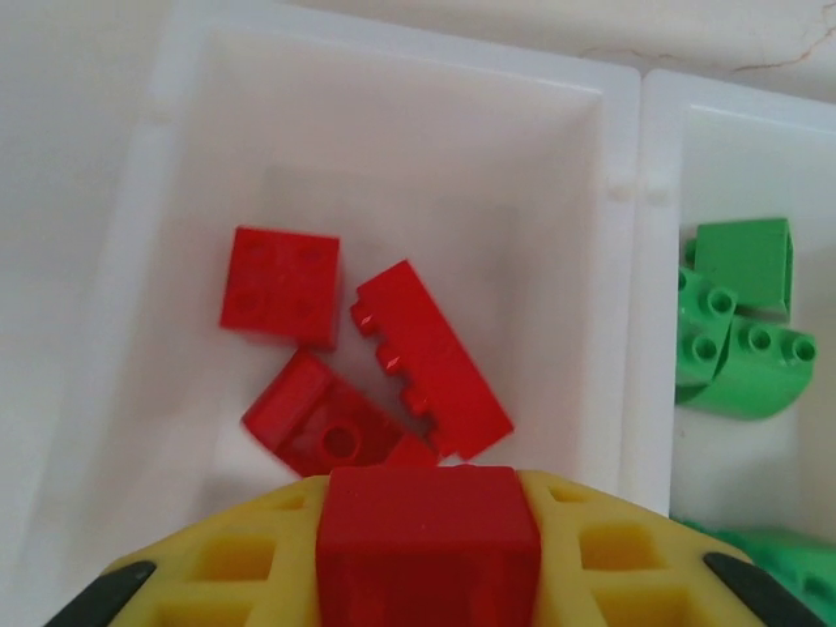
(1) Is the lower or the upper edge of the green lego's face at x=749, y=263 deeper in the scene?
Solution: upper
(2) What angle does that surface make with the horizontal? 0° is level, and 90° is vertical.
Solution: 41 deg
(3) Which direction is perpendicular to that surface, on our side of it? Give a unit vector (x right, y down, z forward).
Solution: [-0.58, -0.20, -0.79]
